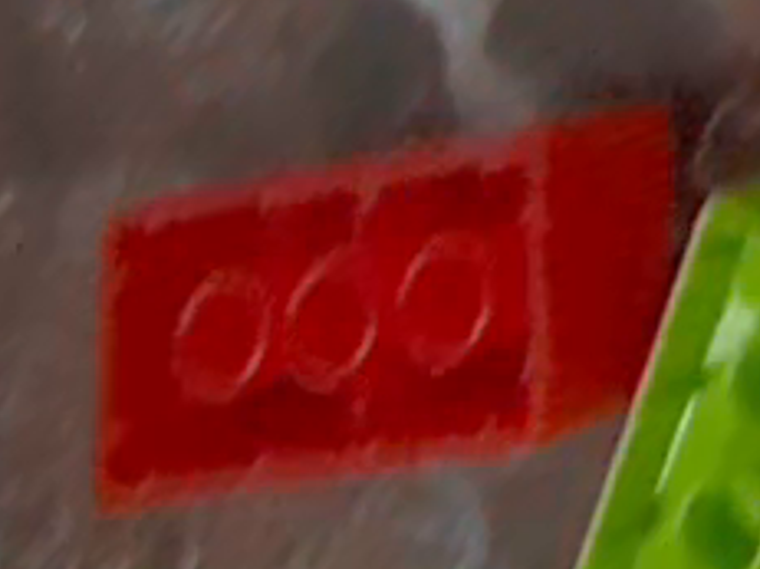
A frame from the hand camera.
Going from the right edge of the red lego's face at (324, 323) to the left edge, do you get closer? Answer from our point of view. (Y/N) N
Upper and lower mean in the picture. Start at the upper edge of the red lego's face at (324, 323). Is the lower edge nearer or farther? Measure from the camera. Farther.
